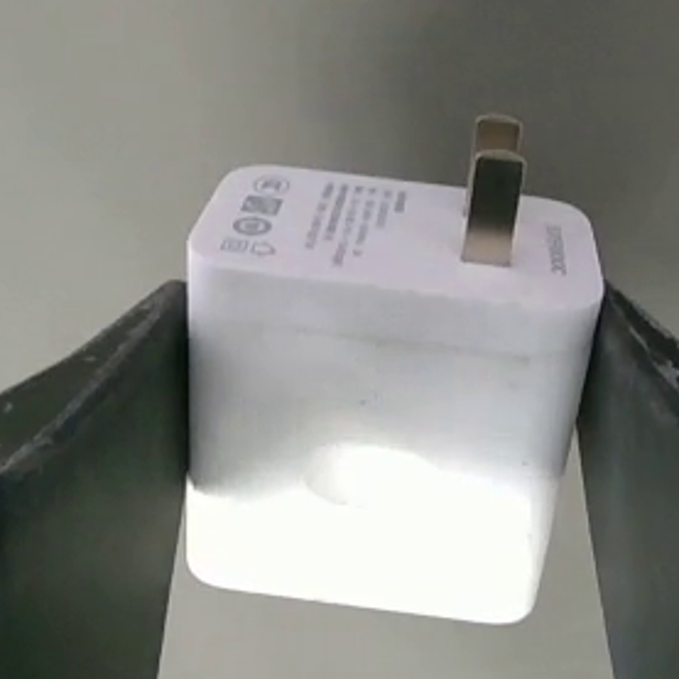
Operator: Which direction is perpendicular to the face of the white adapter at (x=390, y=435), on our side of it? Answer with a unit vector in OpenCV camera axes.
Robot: (-0.14, 0.56, -0.82)
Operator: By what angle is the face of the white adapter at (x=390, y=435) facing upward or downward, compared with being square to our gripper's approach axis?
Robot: upward by 26 deg
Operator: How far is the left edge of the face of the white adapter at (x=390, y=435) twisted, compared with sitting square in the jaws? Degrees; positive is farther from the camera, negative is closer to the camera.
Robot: 5
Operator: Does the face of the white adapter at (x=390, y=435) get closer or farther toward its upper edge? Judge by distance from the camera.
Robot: closer
